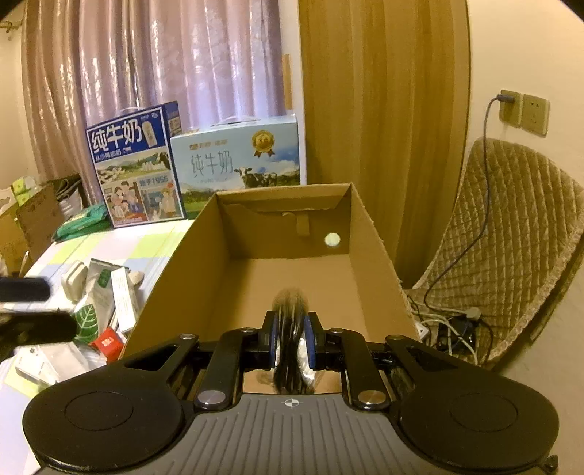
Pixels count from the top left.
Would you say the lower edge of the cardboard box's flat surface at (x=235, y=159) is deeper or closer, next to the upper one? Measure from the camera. deeper
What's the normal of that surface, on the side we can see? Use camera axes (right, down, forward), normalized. x=0.02, y=0.51, z=-0.86
